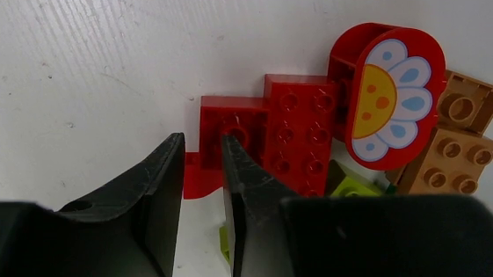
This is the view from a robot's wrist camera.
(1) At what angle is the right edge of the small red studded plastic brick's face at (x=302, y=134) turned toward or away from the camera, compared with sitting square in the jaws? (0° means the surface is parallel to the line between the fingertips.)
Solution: Away from the camera by 1 degree.
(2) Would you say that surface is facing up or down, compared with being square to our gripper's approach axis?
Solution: Up.
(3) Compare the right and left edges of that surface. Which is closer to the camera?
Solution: The left edge.
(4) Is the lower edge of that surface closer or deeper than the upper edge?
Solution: Deeper.
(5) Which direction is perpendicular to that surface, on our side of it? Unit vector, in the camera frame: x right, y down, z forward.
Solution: (0.10, 0.38, -0.92)
